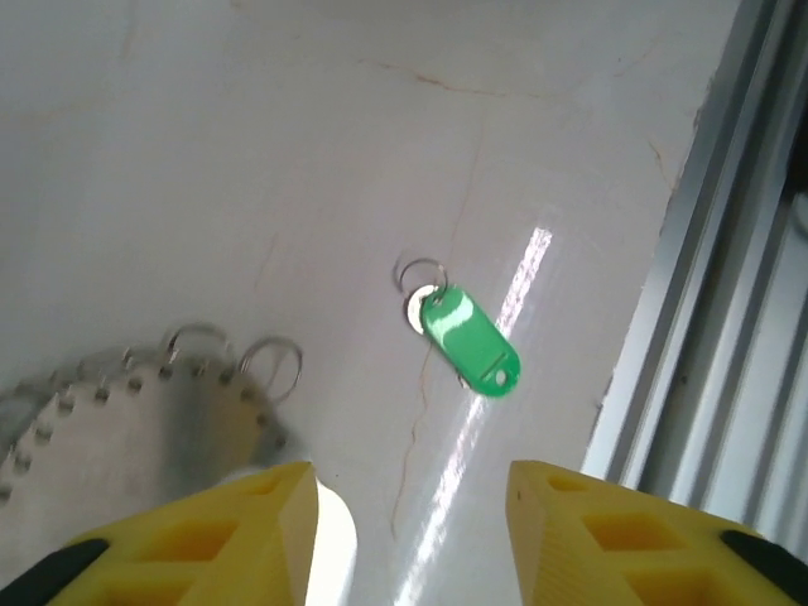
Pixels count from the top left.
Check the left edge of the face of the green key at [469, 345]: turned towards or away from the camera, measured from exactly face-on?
Towards the camera.
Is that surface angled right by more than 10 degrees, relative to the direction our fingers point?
Yes.
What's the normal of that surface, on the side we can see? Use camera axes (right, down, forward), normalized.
(0.30, -0.09, -0.95)
